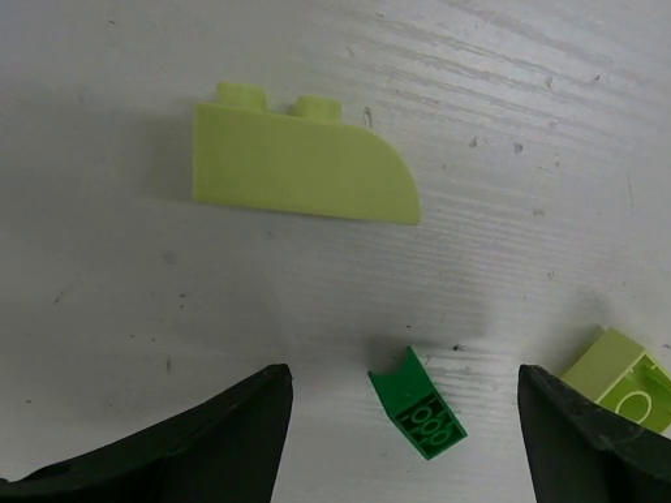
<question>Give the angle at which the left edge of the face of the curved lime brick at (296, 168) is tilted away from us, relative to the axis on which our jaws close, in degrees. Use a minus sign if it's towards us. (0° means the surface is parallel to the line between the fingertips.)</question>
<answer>-14</answer>
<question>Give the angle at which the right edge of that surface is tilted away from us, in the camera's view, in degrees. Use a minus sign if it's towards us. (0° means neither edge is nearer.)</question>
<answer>1</answer>
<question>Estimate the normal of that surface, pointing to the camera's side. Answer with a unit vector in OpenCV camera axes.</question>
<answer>[0.09, 0.20, -0.98]</answer>
